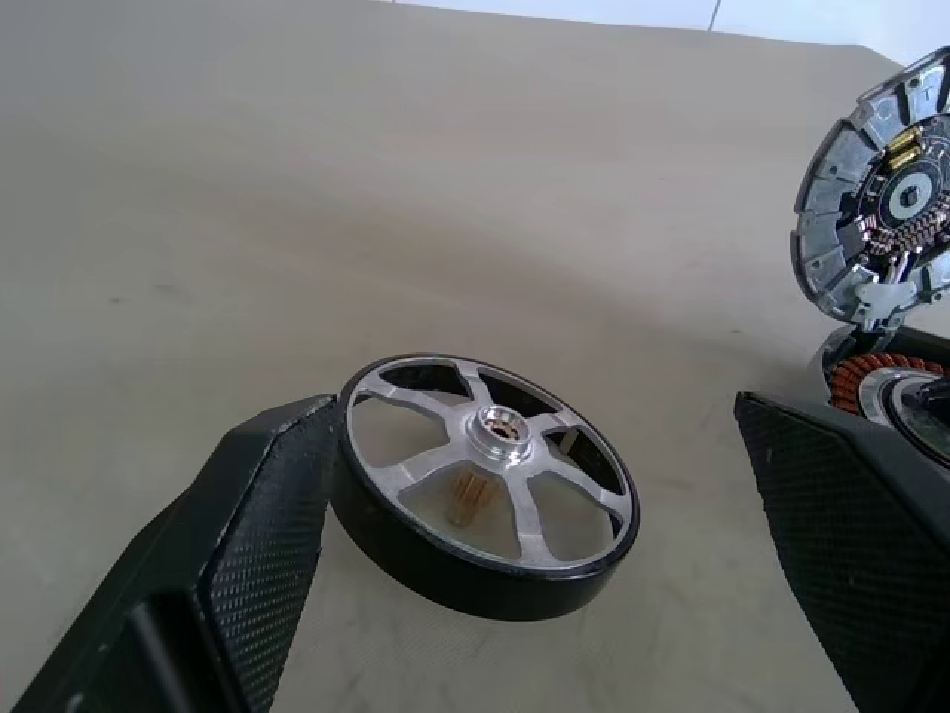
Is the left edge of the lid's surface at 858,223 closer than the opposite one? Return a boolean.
True

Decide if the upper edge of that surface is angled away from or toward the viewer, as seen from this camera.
Toward

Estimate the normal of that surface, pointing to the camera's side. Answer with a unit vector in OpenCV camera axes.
[0.23, 0.36, -0.90]

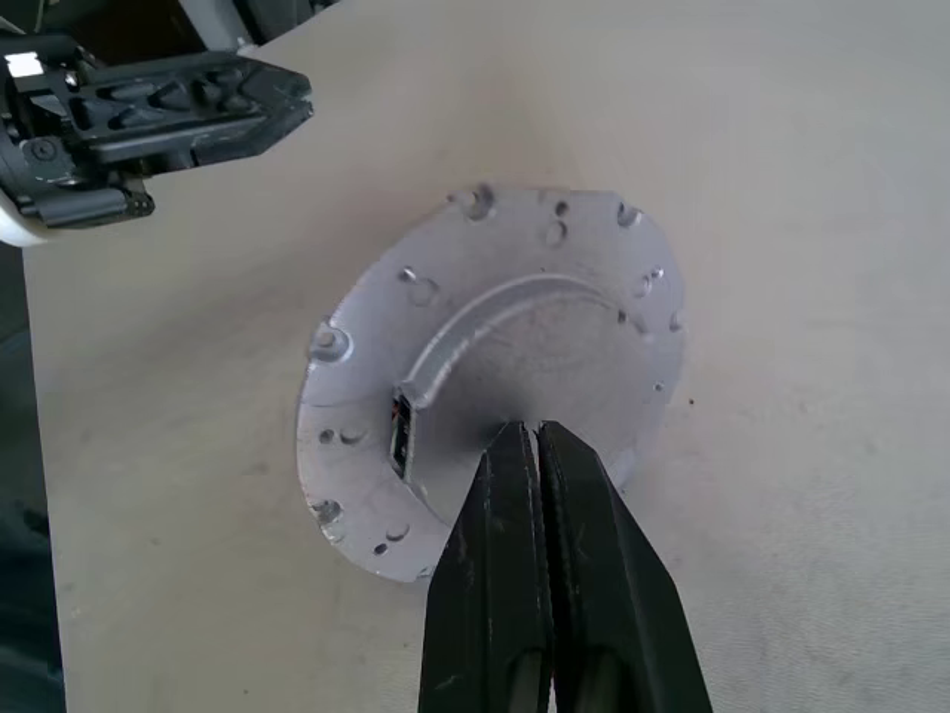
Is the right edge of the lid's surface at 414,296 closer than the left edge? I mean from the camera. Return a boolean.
False

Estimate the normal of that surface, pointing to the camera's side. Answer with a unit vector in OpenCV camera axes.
[0.43, 0.35, -0.83]

